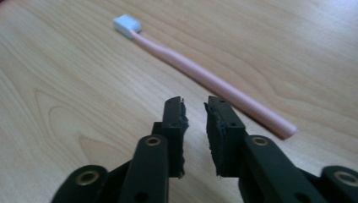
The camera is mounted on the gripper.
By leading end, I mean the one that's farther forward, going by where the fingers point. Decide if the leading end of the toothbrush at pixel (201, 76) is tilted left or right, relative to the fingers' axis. Left
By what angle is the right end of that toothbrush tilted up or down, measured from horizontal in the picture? Down by 32°
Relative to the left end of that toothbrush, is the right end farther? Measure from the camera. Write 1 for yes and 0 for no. 0
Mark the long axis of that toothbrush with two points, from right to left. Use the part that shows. (293, 134) and (113, 20)
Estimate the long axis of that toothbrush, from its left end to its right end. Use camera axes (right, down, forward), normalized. [0.74, 0.55, -0.38]
